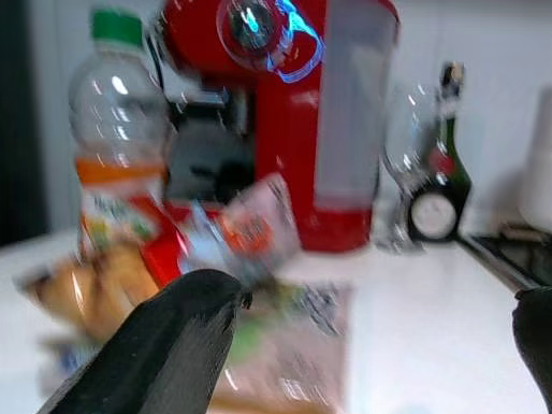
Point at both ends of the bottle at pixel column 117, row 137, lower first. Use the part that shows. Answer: column 112, row 253 and column 122, row 10
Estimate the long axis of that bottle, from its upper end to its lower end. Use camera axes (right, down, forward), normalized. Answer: [-0.07, 1.00, -0.03]
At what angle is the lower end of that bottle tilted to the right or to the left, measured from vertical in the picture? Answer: to the left by 2°
